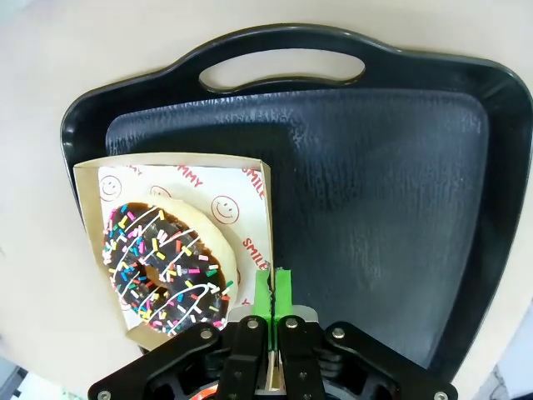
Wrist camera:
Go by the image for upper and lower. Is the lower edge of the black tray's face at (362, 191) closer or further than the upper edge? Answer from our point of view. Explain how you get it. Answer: Normal (right, down, forward): x=-0.13, y=0.39, z=-0.91
Result: further
